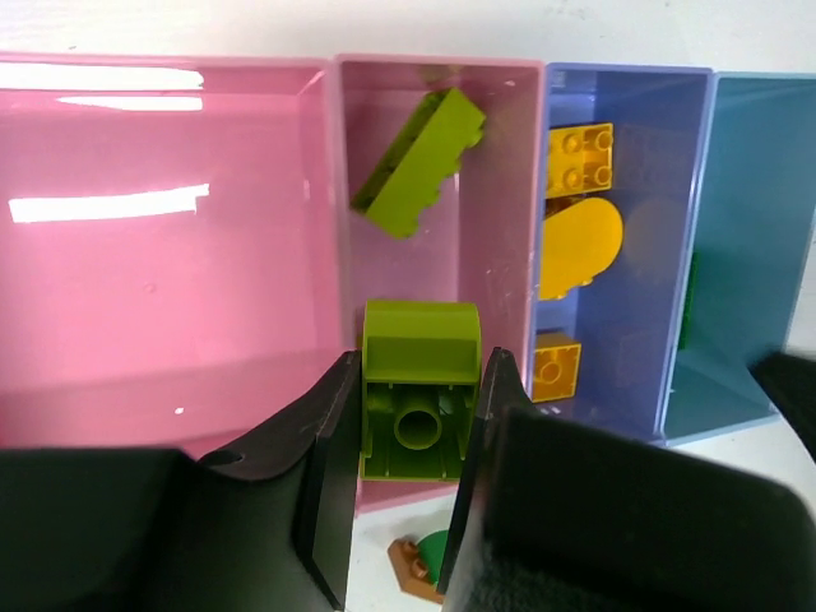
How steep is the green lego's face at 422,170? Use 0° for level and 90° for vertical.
1°

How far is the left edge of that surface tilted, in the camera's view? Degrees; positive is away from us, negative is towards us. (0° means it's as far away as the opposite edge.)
-18

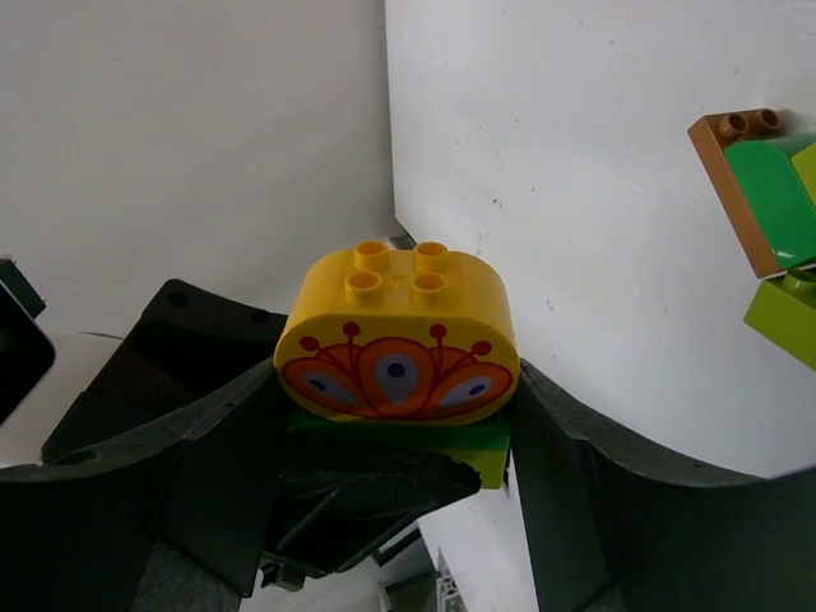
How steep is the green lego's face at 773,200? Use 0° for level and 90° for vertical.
1°

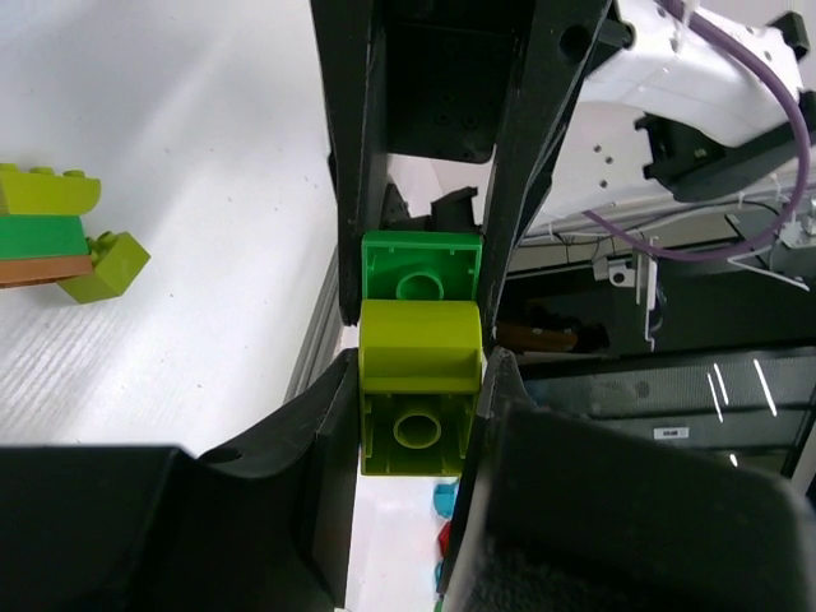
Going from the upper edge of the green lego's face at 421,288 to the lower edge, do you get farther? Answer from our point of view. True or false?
True

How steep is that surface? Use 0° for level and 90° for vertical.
75°

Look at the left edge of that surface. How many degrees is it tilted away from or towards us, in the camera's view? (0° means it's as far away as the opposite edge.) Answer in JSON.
{"direction": "towards", "degrees": 2}

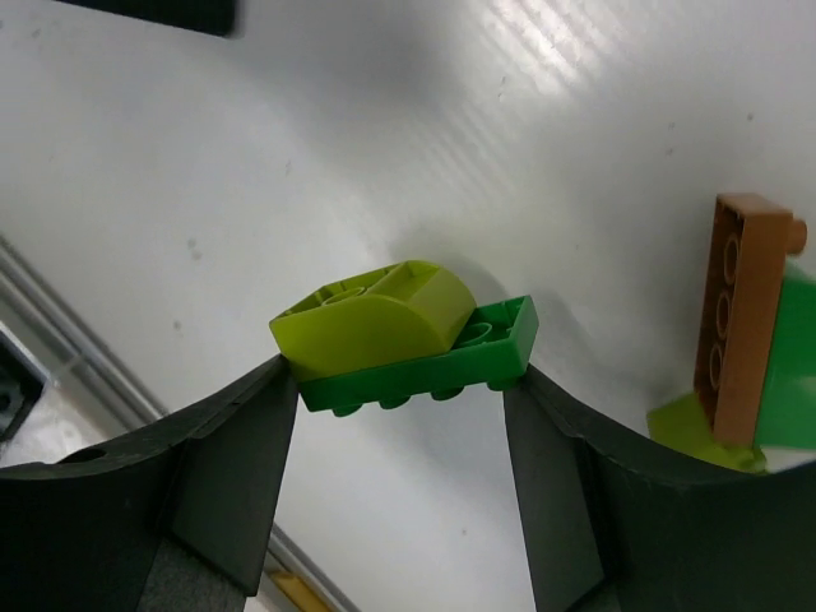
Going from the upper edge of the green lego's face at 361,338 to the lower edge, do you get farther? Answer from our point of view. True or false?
True

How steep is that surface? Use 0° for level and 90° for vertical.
1°

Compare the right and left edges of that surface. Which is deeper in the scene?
The left edge

